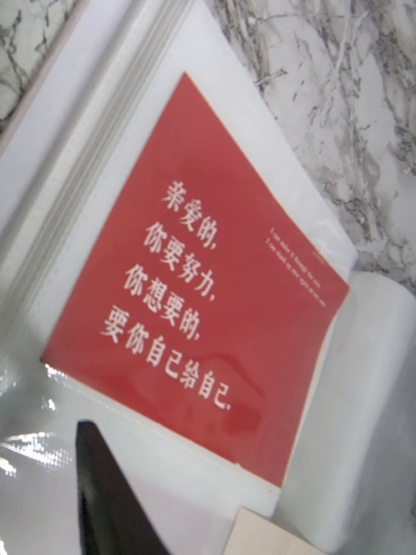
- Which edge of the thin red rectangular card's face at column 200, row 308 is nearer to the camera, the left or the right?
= the left edge
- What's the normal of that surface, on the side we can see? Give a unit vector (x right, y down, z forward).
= [0.80, 0.15, -0.58]
